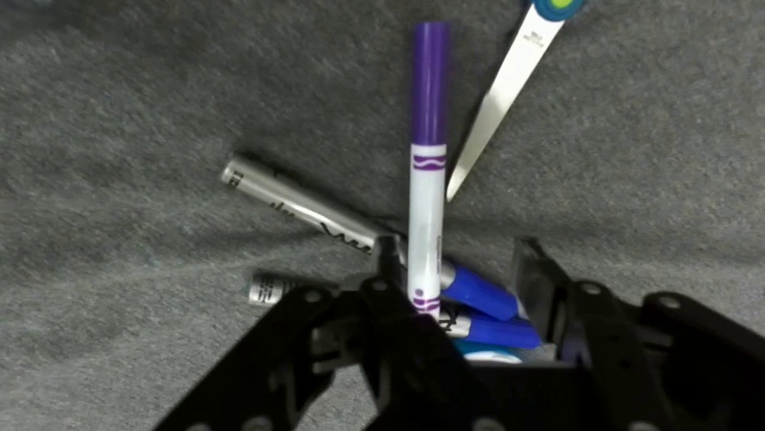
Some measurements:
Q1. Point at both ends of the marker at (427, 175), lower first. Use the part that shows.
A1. (421, 317) and (434, 22)

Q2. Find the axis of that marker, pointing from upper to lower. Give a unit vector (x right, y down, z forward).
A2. (0.00, 0.92, 0.39)

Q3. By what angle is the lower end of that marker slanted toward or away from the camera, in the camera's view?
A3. Away by 19°.

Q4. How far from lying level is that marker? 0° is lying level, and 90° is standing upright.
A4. 7°.

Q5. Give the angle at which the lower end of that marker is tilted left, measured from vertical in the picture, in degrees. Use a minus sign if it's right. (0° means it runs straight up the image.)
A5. 3

